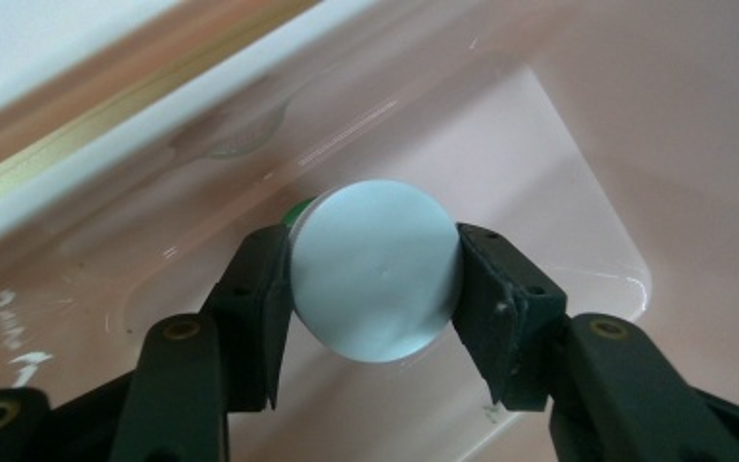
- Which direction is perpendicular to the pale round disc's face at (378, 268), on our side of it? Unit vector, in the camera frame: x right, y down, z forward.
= (0.19, -0.02, -0.98)
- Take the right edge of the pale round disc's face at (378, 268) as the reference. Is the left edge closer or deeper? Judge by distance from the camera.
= closer
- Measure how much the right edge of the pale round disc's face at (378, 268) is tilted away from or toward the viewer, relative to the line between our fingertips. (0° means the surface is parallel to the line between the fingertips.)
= away from the viewer by 6 degrees
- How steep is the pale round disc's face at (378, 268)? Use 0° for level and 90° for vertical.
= 4 degrees
